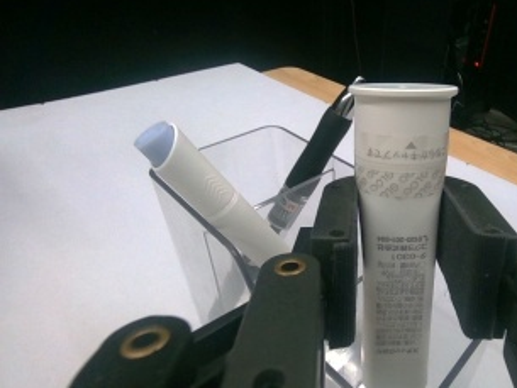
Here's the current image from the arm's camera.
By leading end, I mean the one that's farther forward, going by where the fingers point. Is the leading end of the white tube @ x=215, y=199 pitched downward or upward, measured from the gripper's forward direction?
Down.
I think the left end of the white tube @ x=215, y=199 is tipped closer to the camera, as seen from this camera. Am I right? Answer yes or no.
Yes.
